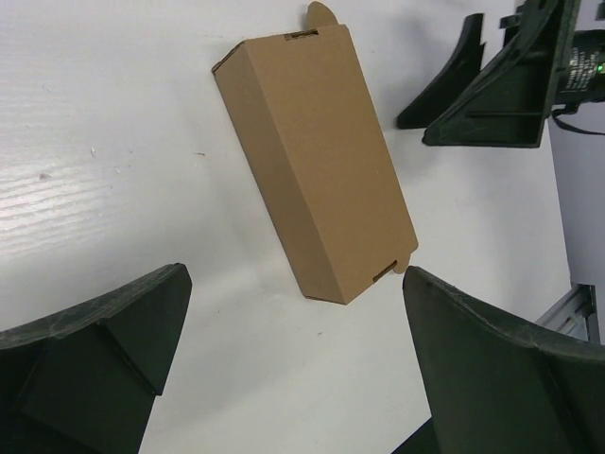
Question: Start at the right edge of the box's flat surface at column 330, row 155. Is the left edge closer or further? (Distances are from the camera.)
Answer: closer

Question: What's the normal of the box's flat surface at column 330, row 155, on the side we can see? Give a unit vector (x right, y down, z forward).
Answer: [0.57, -0.02, -0.82]

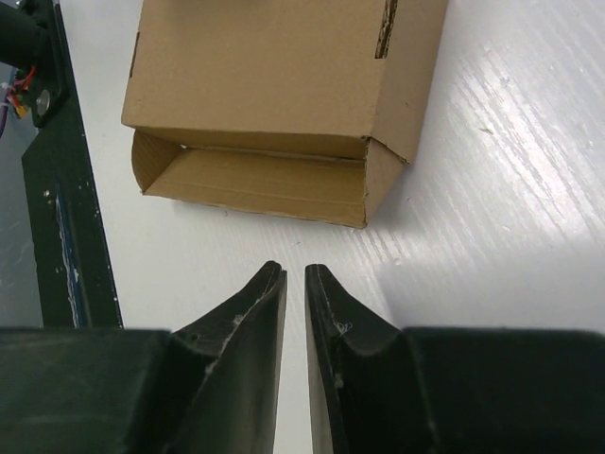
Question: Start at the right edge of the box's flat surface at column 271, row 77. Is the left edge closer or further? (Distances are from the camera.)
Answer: further

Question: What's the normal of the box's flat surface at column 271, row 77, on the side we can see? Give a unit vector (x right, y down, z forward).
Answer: [-0.54, -0.06, -0.84]

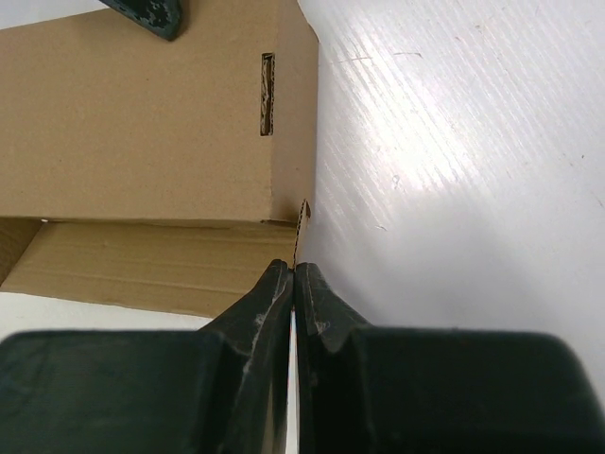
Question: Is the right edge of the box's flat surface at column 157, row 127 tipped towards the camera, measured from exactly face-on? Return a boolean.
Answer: true

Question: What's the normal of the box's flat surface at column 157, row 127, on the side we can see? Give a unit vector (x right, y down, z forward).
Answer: [-0.31, -0.02, -0.95]

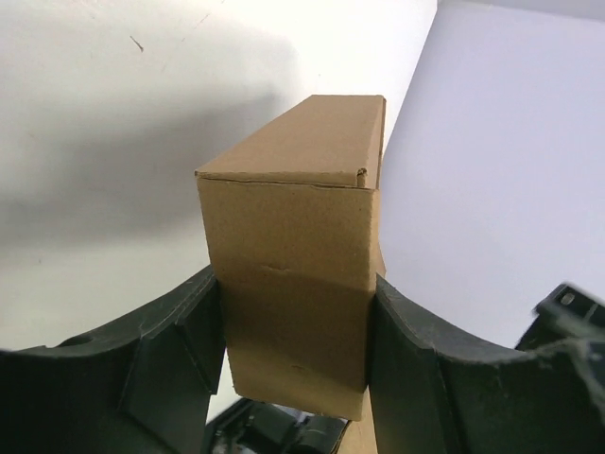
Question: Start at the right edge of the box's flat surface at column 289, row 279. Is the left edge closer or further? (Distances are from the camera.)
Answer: further

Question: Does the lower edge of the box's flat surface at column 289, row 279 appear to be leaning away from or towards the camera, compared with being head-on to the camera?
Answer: away

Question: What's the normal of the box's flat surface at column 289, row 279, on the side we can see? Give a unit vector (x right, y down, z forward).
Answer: [-0.24, 0.42, -0.87]

